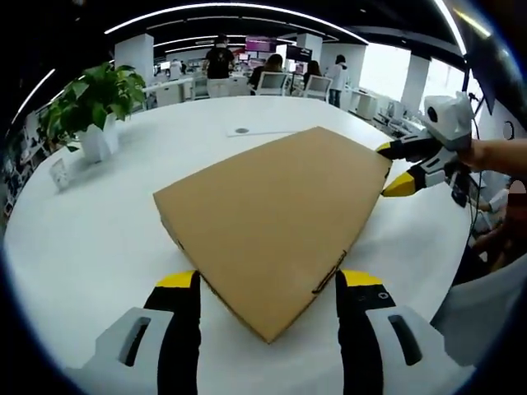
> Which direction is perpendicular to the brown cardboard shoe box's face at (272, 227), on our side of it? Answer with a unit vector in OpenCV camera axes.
(0.04, -0.72, -0.69)
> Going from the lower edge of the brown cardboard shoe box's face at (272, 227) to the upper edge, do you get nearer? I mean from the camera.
no
